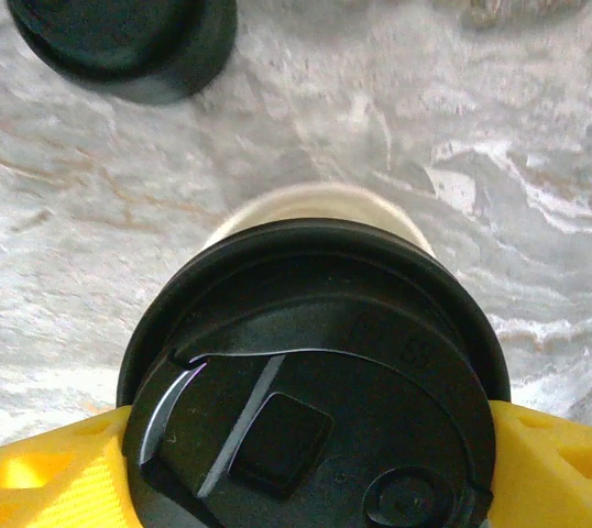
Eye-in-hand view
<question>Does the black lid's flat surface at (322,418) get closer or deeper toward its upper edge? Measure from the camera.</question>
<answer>closer</answer>
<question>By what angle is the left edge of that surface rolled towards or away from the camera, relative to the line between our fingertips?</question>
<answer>towards by 1°</answer>
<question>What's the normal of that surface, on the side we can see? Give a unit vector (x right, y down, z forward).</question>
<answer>(-0.02, 0.22, -0.97)</answer>
